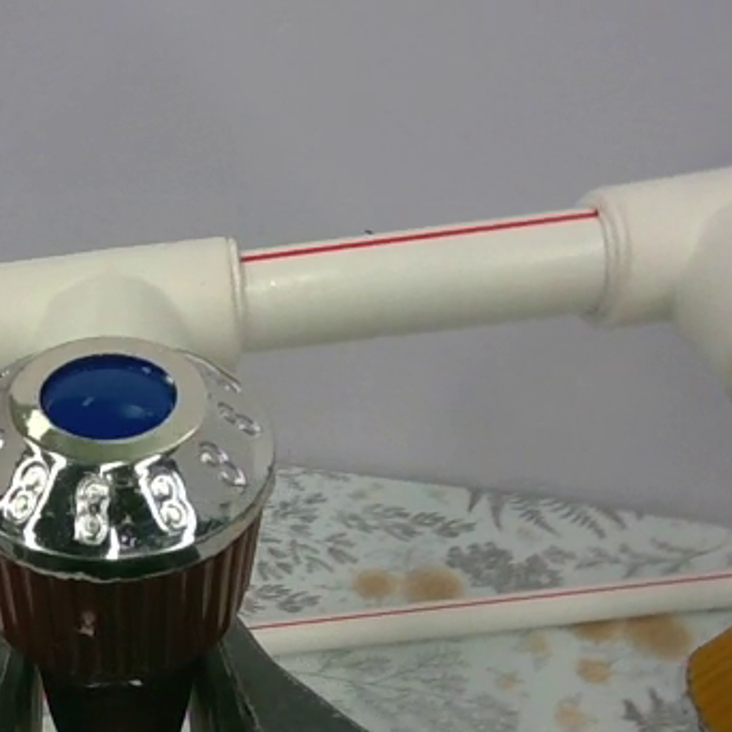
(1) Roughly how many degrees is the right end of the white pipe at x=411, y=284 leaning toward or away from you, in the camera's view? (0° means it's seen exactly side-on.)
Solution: 14 degrees away
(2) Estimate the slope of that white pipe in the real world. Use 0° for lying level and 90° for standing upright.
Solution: 1 degree
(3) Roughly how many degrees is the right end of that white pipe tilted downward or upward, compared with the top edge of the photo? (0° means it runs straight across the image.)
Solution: 6 degrees up
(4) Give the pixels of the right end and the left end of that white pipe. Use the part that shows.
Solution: x=605, y=266 and x=240, y=301
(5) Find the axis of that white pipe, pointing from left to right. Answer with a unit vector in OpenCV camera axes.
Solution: (0.98, -0.07, 0.19)
